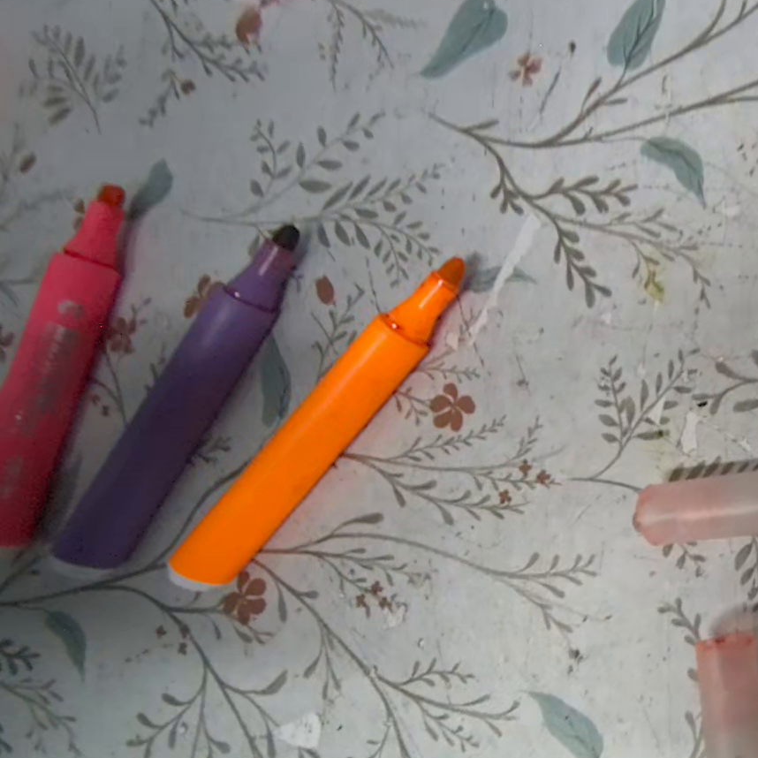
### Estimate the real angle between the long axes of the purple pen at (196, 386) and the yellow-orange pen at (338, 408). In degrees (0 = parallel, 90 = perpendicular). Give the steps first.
Ends: upper (293, 226); lower (84, 570)
Axis, lower to upper (right, down, forward): x=0.47, y=-0.85, z=-0.25
Other ends: upper (464, 262); lower (185, 586)
Other axis, lower to upper: x=0.57, y=-0.74, z=-0.36
Result: 11°

